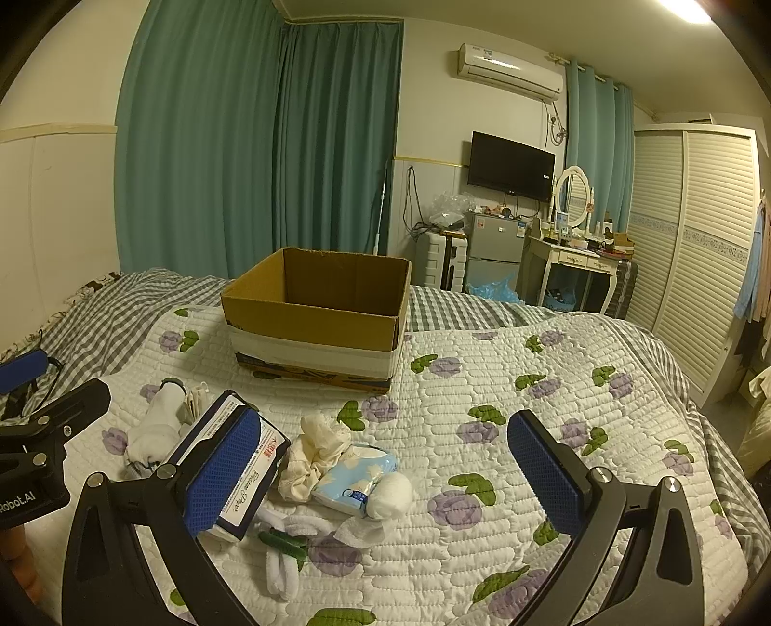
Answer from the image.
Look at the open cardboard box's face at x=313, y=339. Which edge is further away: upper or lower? Lower.
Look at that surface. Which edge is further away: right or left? Left.
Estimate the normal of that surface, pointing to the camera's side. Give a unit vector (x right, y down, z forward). (-0.10, 0.47, -0.88)
